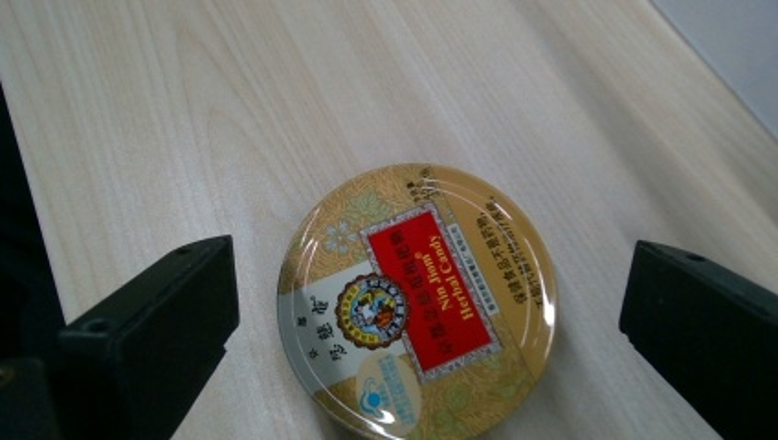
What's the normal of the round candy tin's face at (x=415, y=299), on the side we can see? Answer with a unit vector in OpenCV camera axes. x=-0.04, y=-0.28, z=-0.96
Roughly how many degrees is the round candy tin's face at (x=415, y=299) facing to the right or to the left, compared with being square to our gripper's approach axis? 3 deg to the left
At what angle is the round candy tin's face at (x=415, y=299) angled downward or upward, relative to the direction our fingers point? 34 deg upward
